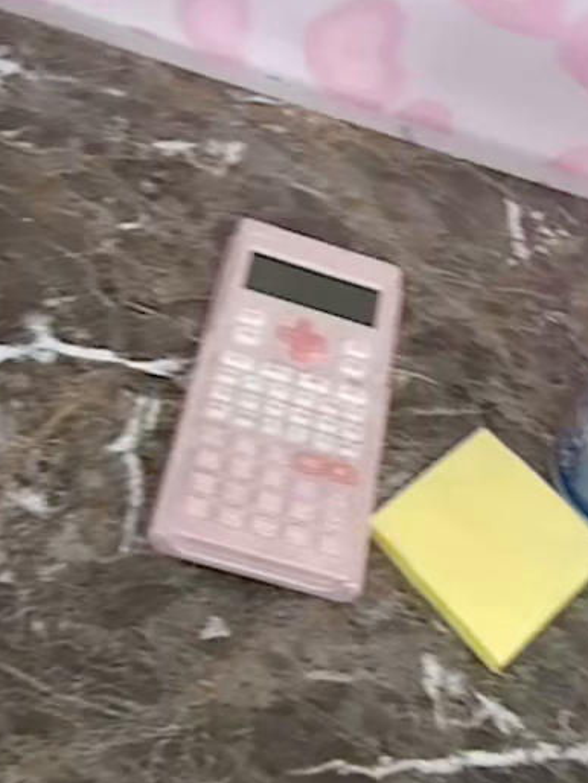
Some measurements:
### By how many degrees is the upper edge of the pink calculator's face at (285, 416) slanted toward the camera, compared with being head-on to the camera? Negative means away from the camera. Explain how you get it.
Normal (right, down, forward): [0.20, -0.62, -0.76]
Result: -38

